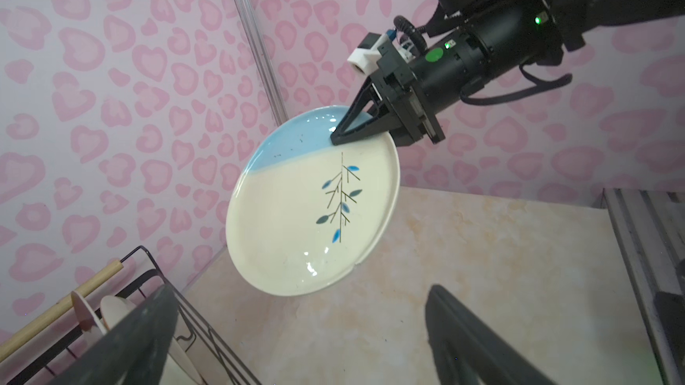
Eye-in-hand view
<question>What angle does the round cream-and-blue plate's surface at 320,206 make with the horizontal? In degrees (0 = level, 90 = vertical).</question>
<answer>27°</answer>
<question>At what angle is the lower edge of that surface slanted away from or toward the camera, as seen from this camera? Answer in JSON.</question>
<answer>{"direction": "toward", "degrees": 26}</answer>
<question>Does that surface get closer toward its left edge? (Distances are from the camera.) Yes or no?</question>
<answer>No</answer>
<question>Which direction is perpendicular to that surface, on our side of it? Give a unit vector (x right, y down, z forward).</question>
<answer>[-0.40, -0.43, -0.81]</answer>
